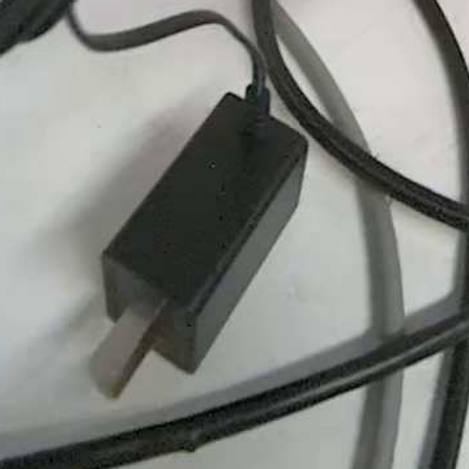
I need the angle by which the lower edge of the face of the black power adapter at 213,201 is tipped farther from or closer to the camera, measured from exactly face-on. 29 degrees closer
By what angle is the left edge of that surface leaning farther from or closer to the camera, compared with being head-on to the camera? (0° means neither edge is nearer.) 3 degrees closer
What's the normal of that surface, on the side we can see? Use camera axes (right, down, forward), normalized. [0.07, -0.46, -0.88]
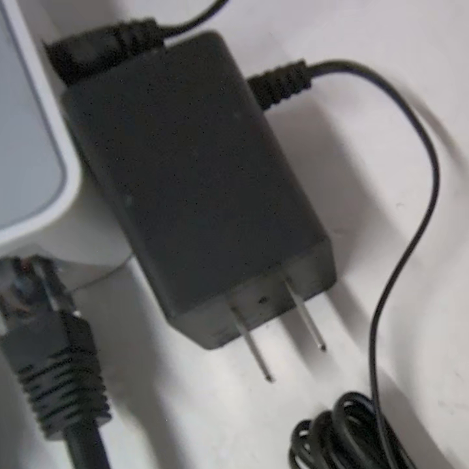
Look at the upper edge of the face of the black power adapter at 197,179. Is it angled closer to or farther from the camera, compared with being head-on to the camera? farther
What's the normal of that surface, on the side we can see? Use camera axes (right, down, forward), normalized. [-0.22, -0.47, -0.86]
